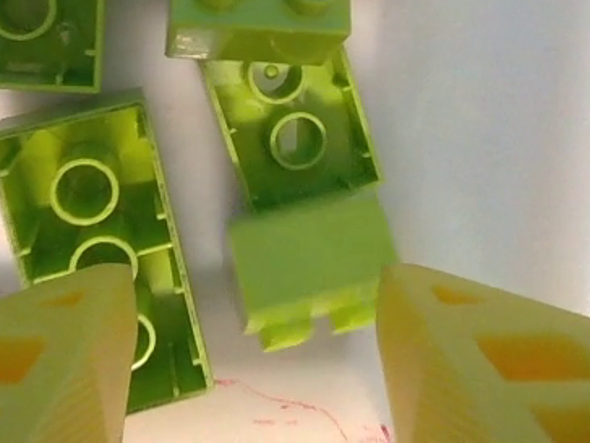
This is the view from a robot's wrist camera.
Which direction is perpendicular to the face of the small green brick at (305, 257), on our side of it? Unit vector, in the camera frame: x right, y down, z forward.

x=0.02, y=-0.35, z=-0.94

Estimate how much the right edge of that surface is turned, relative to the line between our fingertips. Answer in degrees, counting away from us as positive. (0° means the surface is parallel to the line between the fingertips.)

-2

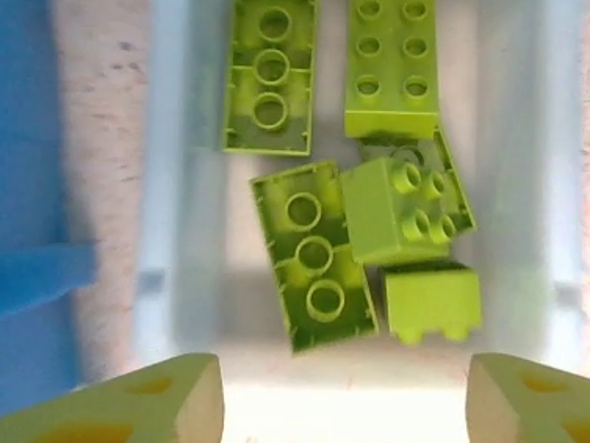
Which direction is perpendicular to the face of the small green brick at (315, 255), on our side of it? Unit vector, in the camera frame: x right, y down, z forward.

x=-0.09, y=0.00, z=-1.00

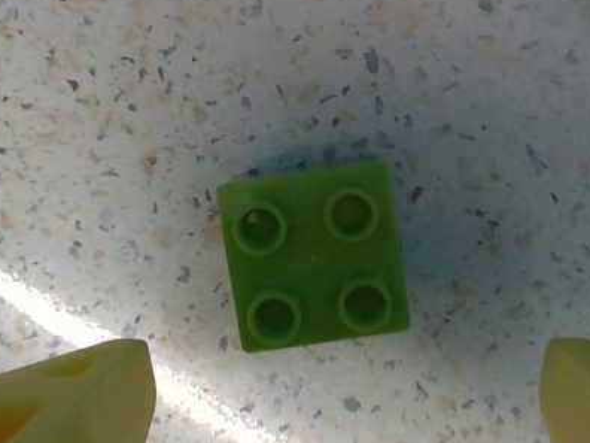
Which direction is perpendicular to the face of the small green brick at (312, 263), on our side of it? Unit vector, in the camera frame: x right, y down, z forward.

x=-0.08, y=0.17, z=-0.98

